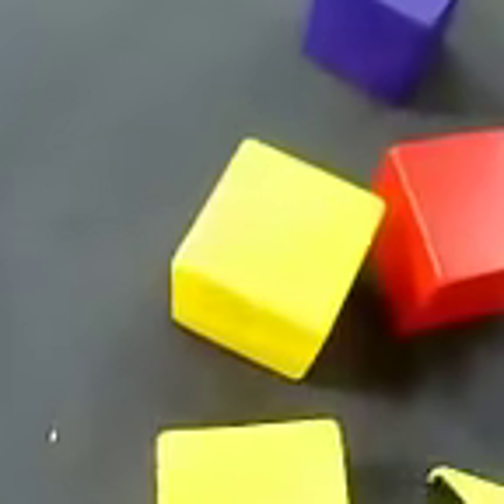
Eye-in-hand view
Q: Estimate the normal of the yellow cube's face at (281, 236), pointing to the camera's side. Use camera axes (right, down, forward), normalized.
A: x=0.09, y=-0.43, z=-0.90
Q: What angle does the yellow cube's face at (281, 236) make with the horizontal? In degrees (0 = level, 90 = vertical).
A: 1°.
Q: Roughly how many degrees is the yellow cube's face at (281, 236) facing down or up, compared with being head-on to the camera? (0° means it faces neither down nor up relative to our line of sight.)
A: 27° up.
